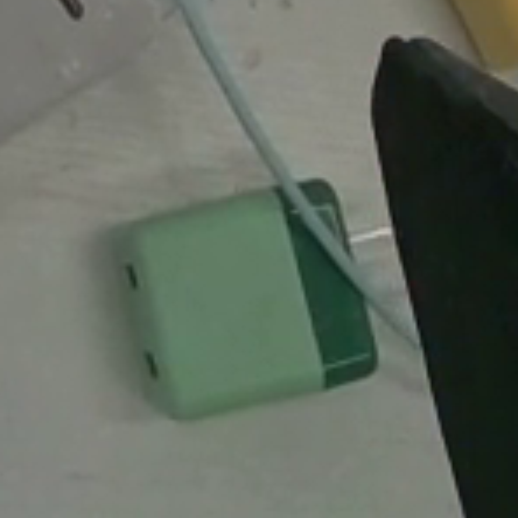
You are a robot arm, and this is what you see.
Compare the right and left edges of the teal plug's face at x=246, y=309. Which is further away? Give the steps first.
Normal (right, down, forward): [0.25, -0.03, -0.97]
Result: Right.
